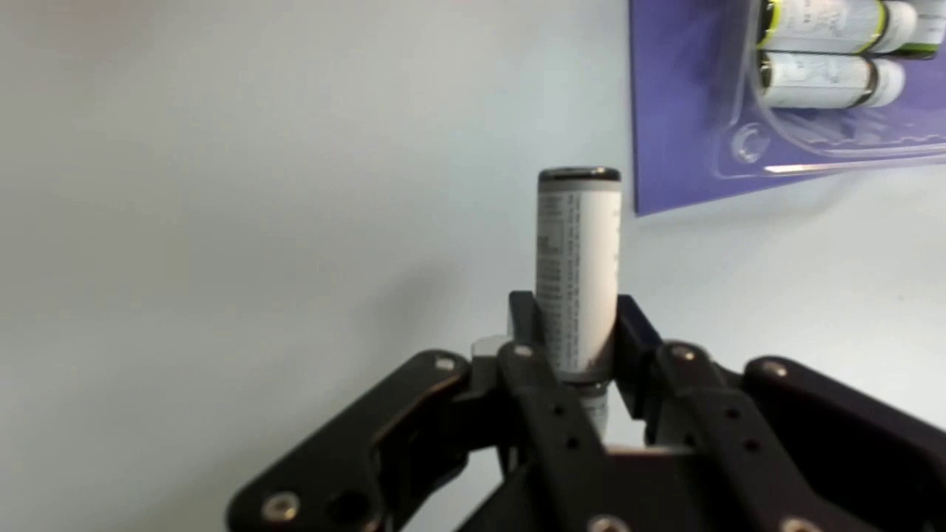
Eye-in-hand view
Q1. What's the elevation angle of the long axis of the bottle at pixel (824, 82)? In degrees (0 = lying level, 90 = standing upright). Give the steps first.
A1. Ends: right (904, 84); left (753, 80)
Axis, left to right (right, down, forward): [0.96, -0.07, 0.27]
Up: [0.22, 0.40, -0.89]
Result: 3°

